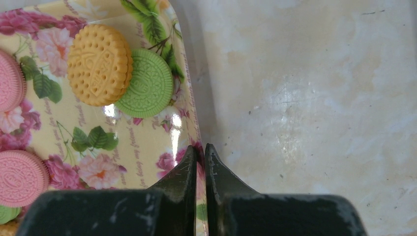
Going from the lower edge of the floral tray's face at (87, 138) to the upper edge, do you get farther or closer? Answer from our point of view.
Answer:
Closer.
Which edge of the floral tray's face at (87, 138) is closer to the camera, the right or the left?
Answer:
The right edge.
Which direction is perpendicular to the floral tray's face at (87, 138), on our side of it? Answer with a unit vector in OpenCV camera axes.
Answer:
x=-0.07, y=0.23, z=-0.97
